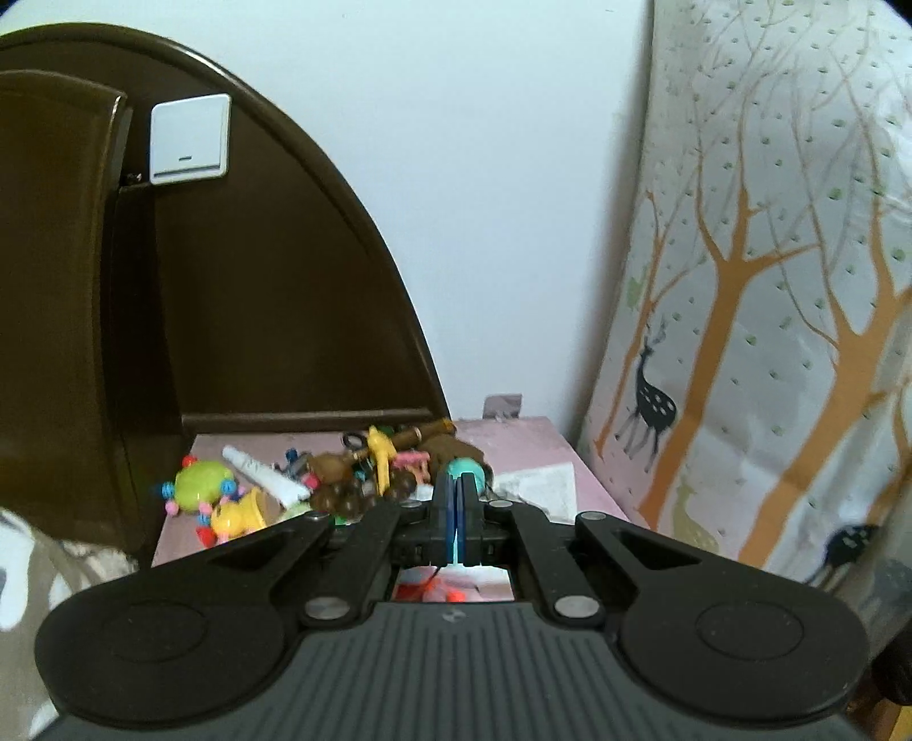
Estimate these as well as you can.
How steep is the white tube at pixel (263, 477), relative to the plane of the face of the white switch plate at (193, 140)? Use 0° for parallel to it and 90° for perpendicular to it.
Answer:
49°.
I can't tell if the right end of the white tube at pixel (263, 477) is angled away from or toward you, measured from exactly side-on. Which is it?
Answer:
Toward.
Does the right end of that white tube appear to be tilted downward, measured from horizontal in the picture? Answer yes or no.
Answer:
Yes.
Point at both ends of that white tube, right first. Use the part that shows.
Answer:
(305, 503) and (222, 449)
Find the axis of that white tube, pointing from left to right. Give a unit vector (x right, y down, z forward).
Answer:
x=0.86, y=0.22, z=-0.46
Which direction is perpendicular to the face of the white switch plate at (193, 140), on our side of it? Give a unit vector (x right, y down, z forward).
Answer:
x=0.31, y=0.46, z=-0.83
